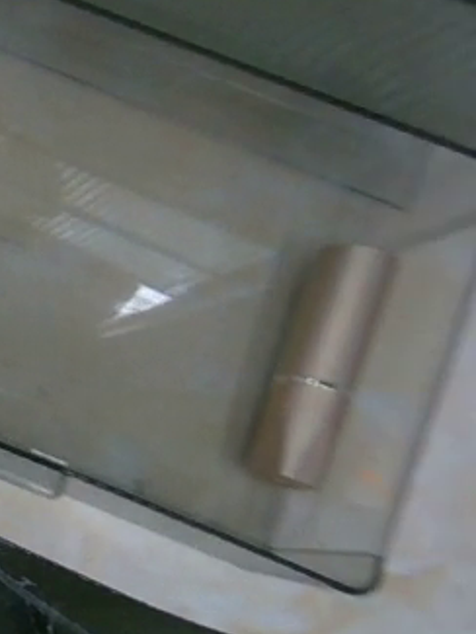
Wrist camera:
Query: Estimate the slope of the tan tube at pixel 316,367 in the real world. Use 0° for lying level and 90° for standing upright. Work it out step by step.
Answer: Ends: upper 354,245; lower 279,484
Axis, lower to upper (right, down, forward): x=0.23, y=-0.92, z=0.31
Up: x=0.47, y=-0.20, z=-0.86
Result: 2°
